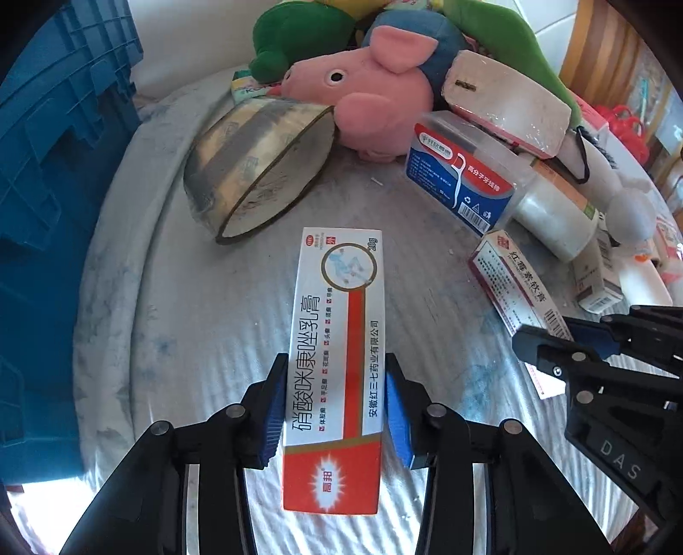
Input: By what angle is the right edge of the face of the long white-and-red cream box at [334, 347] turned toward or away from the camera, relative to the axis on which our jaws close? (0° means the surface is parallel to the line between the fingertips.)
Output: 2° toward the camera
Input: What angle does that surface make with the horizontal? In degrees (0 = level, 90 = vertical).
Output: 2°
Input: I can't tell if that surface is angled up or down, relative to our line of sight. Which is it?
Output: up
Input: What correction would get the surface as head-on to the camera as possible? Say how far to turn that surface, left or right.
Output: turn it 1° right
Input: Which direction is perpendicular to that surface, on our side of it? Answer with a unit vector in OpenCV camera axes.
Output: (0.00, -0.44, -0.90)
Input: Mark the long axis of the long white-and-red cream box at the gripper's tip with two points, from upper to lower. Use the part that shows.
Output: [341, 227] and [325, 514]
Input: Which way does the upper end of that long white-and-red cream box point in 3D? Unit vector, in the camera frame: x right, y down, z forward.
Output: (0.04, -0.89, 0.46)
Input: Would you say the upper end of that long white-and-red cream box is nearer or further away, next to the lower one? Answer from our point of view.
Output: further away
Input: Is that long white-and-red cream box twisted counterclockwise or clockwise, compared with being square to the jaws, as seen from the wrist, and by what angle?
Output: 4° clockwise
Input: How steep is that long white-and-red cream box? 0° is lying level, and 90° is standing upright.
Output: 0°
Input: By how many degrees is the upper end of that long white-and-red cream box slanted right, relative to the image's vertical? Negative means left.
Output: 3
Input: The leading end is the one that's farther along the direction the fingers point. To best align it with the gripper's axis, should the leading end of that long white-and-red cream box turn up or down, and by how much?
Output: turn it 51° down
